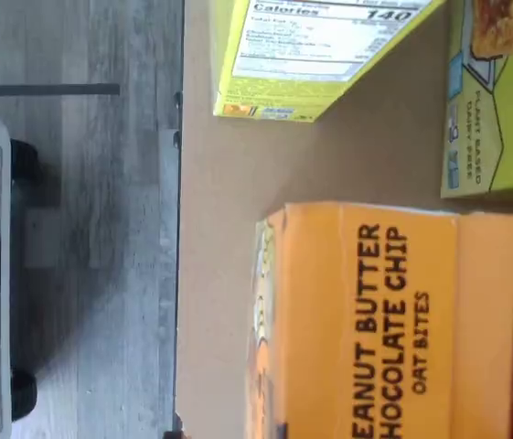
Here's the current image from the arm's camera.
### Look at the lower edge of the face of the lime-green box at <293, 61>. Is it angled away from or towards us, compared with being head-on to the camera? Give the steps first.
Normal (right, down, forward): [-0.04, 1.00, -0.04]
Result: away from us

